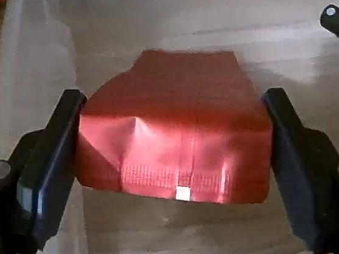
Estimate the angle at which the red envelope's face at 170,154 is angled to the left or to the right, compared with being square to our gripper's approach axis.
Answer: 5 deg to the left.
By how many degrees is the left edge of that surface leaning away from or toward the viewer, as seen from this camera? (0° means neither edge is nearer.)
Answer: 4 deg away from the viewer.
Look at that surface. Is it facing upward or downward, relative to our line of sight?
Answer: Downward.
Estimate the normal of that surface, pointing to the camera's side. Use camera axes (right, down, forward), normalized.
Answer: [-0.08, 0.10, -0.99]
